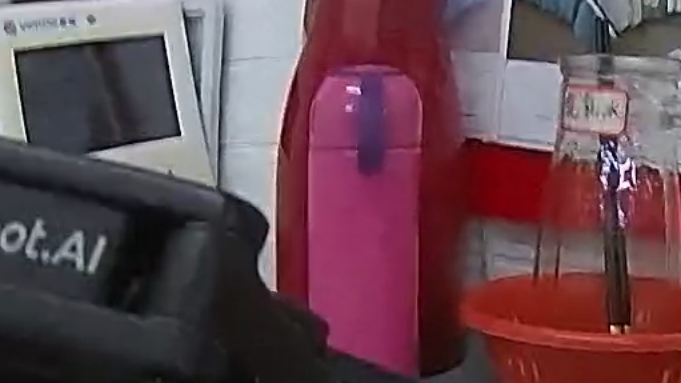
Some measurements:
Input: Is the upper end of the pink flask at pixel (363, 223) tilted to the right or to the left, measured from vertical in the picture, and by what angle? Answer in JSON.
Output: {"direction": "left", "degrees": 3}
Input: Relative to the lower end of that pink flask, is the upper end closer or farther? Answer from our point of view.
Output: closer
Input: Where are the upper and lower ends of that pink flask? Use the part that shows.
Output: (358, 66) and (376, 379)
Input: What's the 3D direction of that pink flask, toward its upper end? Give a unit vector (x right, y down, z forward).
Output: (-0.08, -0.99, -0.14)
